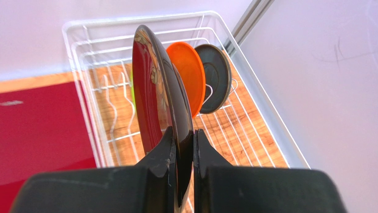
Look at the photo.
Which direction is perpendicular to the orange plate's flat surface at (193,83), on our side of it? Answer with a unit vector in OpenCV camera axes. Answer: [-0.84, 0.04, -0.54]
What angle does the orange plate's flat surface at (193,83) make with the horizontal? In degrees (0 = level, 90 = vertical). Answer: 81°
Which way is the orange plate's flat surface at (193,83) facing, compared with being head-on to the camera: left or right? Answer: Left
